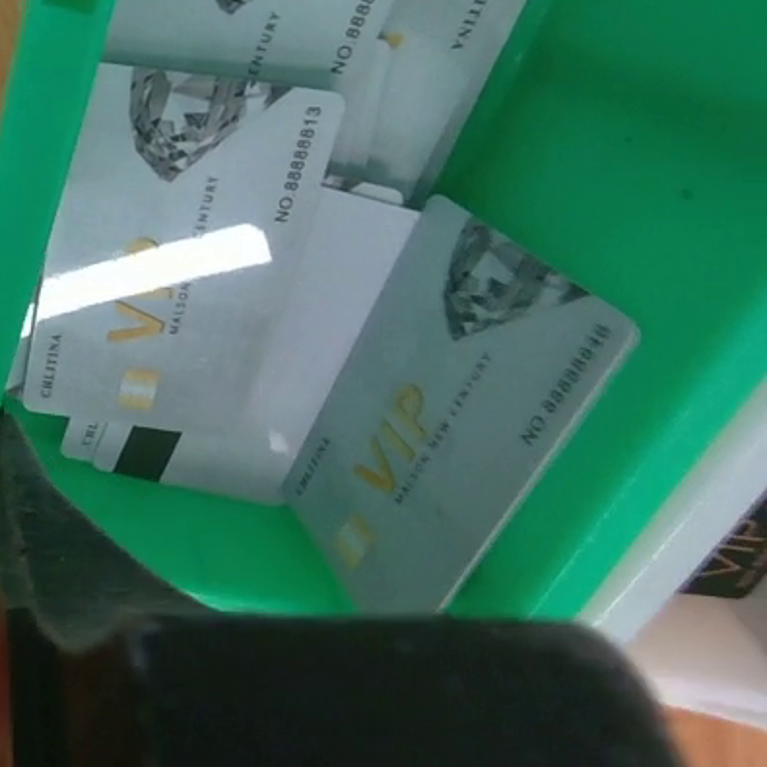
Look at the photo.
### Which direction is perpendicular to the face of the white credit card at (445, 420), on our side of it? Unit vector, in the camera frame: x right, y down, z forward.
(-0.78, -0.09, -0.62)

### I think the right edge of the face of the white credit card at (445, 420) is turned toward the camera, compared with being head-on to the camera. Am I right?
yes

